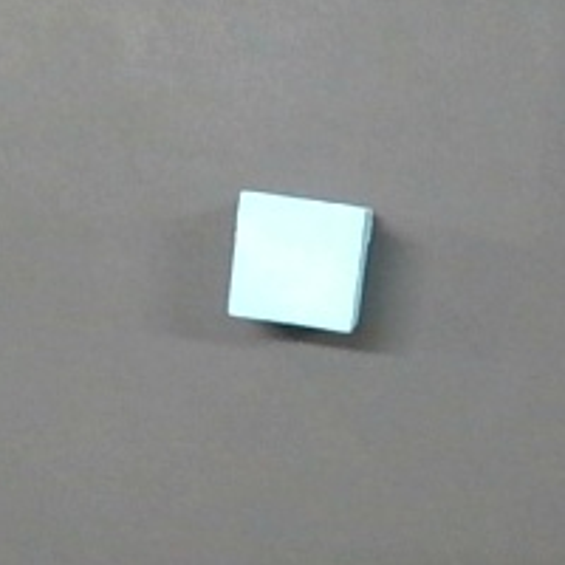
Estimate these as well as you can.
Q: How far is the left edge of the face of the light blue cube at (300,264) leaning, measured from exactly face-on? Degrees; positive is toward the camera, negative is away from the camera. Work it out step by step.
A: Normal (right, down, forward): x=-0.14, y=0.13, z=-0.98
Result: -7
